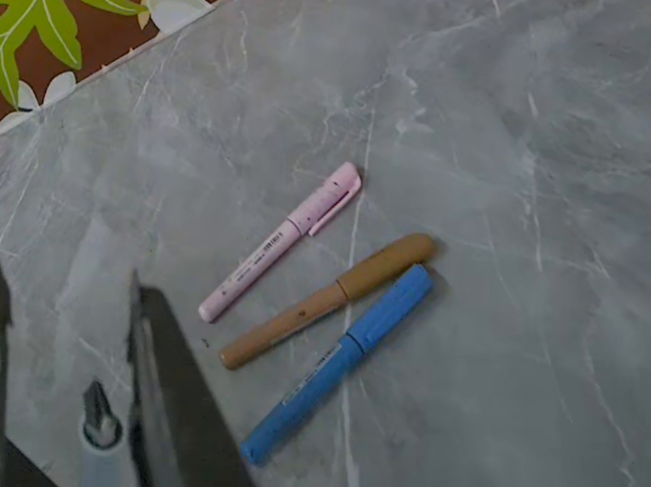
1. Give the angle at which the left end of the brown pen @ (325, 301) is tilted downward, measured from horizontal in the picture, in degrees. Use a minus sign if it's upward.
31
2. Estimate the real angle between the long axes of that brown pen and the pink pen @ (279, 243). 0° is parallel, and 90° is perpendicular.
13 degrees
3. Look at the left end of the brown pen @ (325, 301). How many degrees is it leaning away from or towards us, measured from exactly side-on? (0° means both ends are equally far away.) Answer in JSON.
{"direction": "towards", "degrees": 8}
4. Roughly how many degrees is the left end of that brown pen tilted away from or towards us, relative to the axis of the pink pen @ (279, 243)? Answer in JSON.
{"direction": "away", "degrees": 7}
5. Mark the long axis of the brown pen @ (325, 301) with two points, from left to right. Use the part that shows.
(221, 362) and (431, 237)
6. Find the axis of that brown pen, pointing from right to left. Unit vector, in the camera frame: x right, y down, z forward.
x=-0.84, y=0.51, z=-0.17
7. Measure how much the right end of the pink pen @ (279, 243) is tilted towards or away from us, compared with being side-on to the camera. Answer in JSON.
{"direction": "away", "degrees": 15}
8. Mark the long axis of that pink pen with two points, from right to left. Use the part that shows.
(359, 170) and (199, 316)
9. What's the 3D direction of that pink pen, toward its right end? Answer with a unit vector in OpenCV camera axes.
x=0.71, y=-0.63, z=0.30
